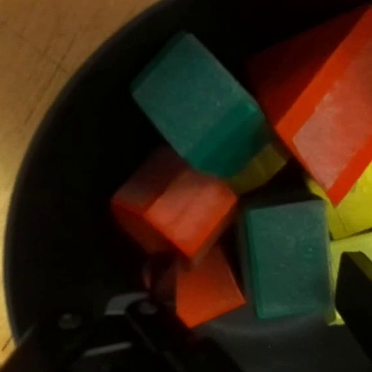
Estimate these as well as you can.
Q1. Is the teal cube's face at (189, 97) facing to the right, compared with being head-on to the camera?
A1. no

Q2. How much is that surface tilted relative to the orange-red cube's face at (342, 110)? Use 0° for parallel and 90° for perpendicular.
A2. 33°

